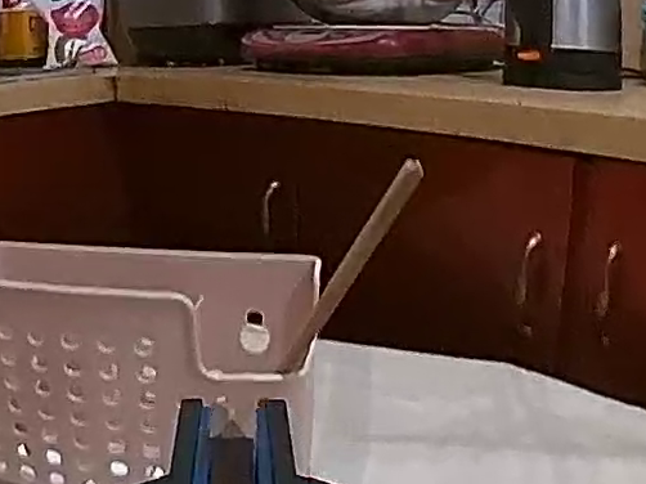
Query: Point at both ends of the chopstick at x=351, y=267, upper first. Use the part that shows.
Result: x=418, y=160 and x=283, y=372
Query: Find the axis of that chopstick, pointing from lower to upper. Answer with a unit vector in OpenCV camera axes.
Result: [0.43, -0.72, -0.54]
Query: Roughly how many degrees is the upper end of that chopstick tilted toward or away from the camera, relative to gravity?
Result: toward by 20°
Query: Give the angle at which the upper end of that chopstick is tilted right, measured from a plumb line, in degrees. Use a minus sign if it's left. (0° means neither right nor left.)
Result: 27
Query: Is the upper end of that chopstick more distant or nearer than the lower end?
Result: nearer
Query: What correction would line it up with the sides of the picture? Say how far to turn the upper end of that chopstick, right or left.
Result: turn it left by 32°
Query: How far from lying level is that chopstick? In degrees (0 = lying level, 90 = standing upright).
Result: 58°
